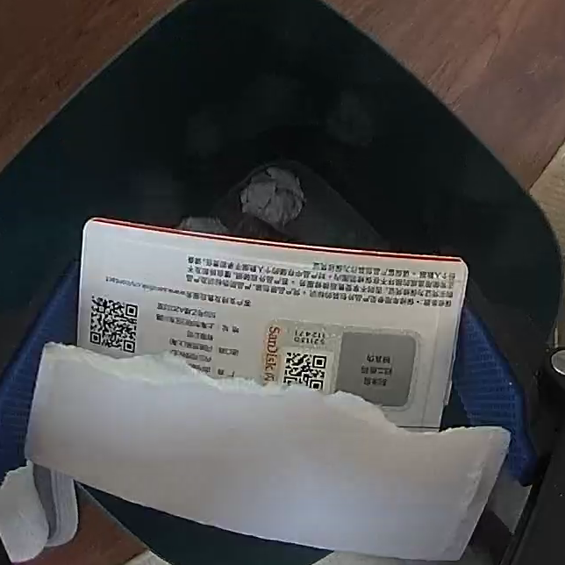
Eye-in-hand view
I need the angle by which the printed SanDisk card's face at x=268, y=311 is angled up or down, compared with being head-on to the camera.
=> Down by 10 degrees.
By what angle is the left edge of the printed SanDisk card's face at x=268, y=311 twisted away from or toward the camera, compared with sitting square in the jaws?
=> Away by 9 degrees.
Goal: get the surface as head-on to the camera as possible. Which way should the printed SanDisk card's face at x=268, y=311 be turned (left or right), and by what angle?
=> Turn it right by 8 degrees.
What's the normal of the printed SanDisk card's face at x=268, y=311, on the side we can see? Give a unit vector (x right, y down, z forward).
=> [-0.11, 0.12, -0.99]
